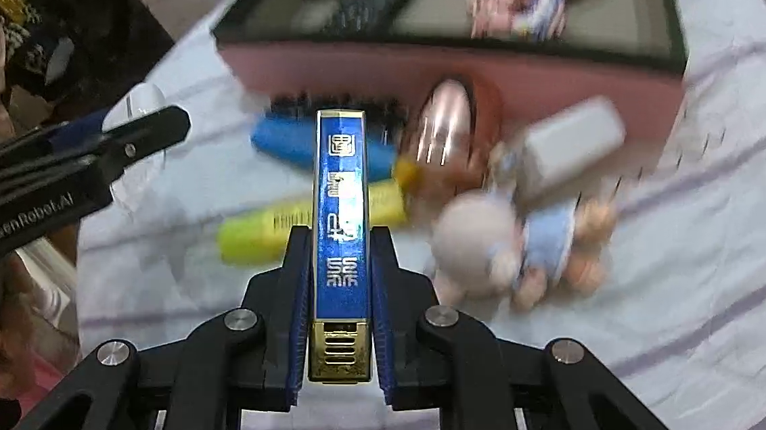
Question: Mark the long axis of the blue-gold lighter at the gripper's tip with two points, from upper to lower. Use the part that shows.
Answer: (343, 110) and (340, 383)

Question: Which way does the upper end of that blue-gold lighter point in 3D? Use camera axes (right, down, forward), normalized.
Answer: x=-0.03, y=-0.94, z=0.33

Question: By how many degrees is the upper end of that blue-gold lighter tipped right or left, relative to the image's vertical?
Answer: 1 degree right

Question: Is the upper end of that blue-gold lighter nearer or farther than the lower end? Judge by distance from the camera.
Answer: farther

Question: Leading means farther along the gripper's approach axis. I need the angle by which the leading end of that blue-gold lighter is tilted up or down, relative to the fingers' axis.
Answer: 45 degrees up

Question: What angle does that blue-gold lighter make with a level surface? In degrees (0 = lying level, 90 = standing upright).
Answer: 7 degrees

